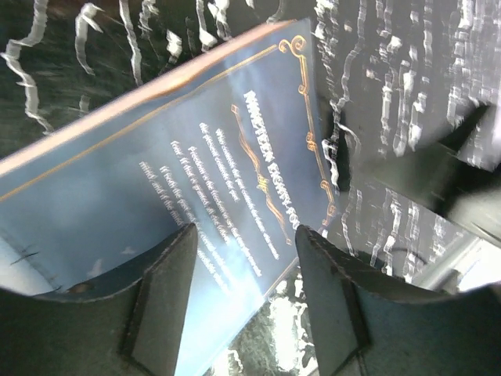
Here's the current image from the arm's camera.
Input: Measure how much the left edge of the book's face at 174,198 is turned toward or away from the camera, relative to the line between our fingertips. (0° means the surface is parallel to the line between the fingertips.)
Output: 42° toward the camera.
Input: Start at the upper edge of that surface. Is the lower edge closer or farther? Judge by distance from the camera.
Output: Farther.
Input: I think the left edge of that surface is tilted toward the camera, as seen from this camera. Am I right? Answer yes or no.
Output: Yes.
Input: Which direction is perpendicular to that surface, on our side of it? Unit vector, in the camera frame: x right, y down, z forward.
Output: (0.67, 0.16, -0.73)
